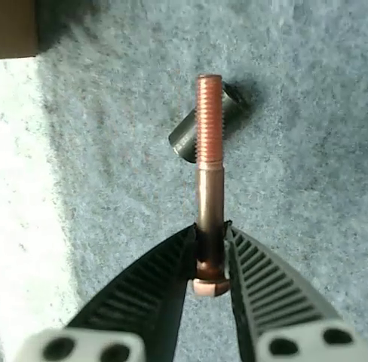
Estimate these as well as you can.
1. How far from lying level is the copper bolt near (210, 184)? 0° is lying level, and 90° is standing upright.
13°.
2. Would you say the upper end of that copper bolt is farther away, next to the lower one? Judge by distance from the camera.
No.
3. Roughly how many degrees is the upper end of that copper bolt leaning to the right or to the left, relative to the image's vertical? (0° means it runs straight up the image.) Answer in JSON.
{"direction": "none", "degrees": 0}
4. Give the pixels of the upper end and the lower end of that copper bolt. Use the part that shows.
(209, 74) and (211, 296)
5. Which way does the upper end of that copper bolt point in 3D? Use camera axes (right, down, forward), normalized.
[-0.02, -0.99, -0.13]
